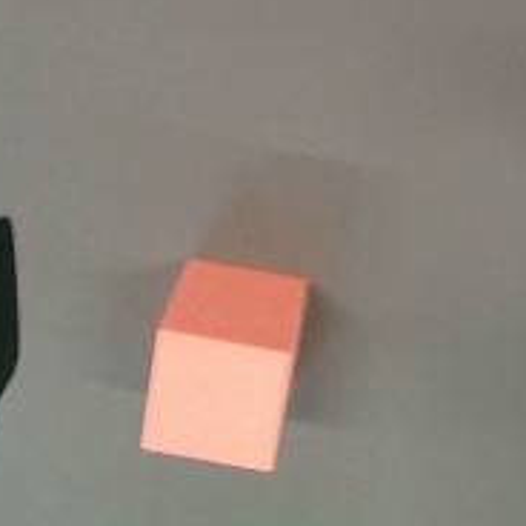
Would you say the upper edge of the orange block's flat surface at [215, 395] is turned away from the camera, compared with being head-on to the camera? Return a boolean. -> False
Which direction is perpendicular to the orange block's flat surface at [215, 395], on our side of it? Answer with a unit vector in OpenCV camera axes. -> x=-0.15, y=0.48, z=-0.86
